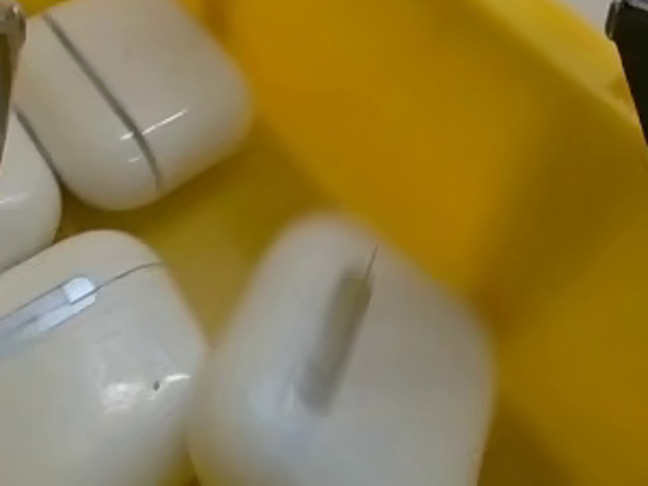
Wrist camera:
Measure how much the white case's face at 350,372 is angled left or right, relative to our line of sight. right by 9°
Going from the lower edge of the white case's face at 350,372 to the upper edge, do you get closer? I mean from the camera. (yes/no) no
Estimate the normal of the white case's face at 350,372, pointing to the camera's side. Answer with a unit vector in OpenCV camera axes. x=0.12, y=-0.53, z=-0.84
